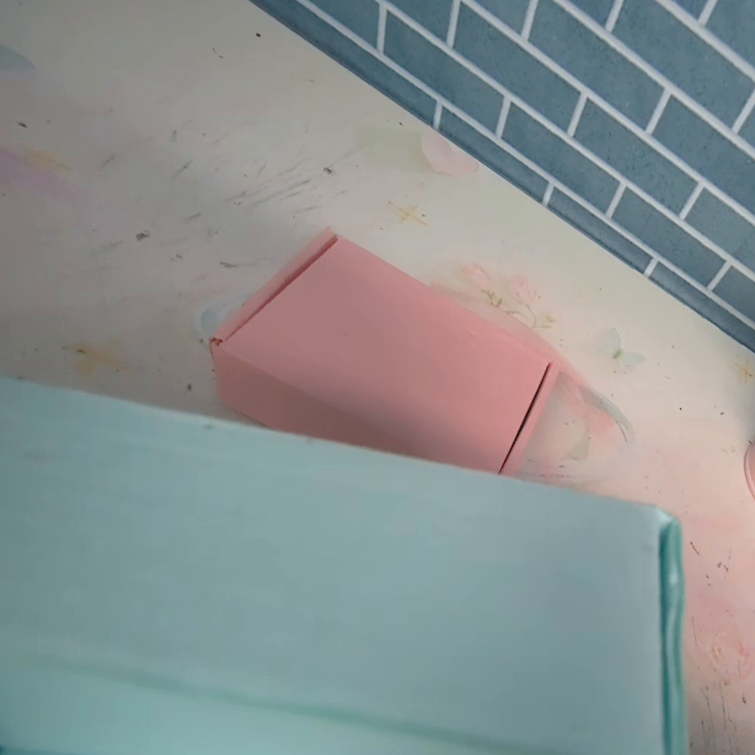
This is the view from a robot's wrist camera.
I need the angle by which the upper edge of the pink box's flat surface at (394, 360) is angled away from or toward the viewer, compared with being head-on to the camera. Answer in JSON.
{"direction": "away", "degrees": 39}
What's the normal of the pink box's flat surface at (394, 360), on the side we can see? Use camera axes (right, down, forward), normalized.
x=0.11, y=-0.60, z=-0.79
